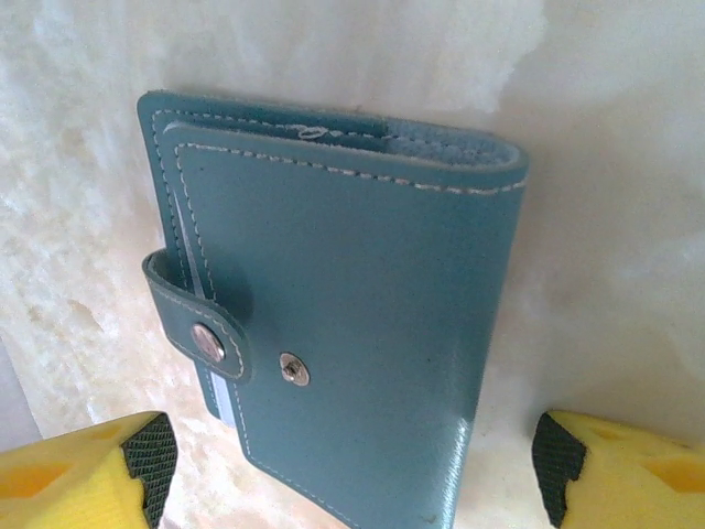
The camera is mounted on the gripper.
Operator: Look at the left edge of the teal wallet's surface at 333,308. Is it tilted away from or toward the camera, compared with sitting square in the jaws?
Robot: Away from the camera.
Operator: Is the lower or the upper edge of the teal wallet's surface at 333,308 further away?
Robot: The lower edge.
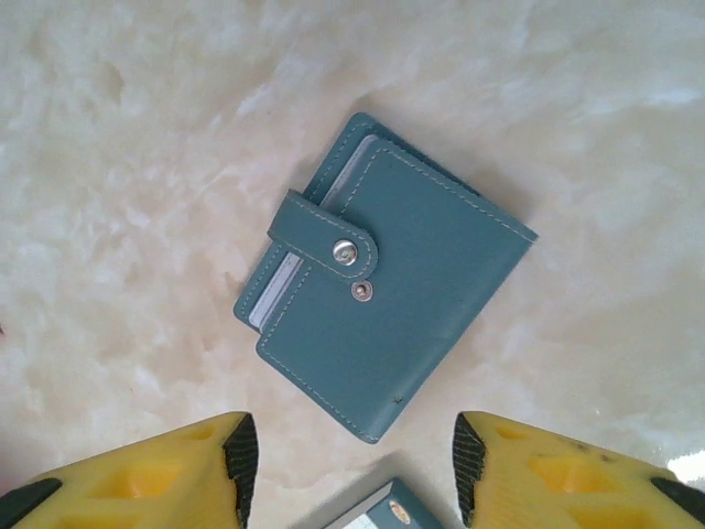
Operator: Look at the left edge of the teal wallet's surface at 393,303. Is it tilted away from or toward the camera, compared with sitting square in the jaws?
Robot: Away from the camera.
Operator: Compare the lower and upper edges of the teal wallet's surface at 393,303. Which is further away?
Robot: The lower edge.
